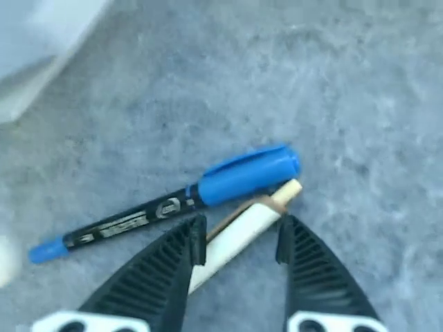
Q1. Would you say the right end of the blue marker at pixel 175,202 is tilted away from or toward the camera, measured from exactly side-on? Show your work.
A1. Ends: right 297,155; left 29,259
Axis, left to right (right, down, forward): [0.86, -0.36, -0.35]
Result: Toward the camera

